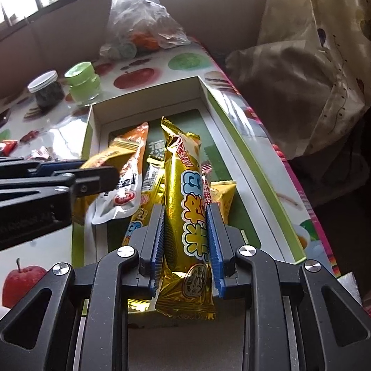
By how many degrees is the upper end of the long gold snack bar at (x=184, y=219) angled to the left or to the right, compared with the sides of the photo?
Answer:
Left by 2 degrees.
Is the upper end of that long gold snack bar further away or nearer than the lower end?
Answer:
Further away.
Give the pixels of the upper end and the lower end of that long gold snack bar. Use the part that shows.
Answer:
(x=180, y=117) and (x=188, y=320)
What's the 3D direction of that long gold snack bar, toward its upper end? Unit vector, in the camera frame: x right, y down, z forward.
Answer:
x=-0.04, y=-0.84, z=0.54
